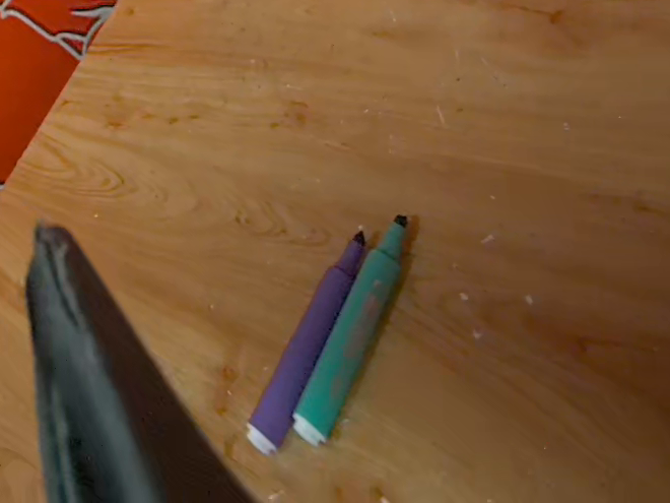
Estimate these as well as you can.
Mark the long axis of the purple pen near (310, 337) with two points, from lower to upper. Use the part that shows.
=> (257, 448) and (361, 232)
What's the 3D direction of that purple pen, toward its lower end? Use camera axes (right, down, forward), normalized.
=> (-0.48, 0.83, -0.28)
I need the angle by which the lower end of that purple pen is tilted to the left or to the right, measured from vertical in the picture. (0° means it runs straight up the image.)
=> left by 26°
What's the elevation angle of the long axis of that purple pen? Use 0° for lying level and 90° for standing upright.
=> 0°
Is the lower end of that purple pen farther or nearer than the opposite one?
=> nearer
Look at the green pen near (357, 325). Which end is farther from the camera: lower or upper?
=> upper
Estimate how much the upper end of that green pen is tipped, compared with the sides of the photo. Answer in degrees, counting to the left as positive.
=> -24
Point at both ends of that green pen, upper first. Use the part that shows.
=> (405, 216) and (306, 440)
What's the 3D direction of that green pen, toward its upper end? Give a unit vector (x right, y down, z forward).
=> (0.47, -0.83, 0.29)
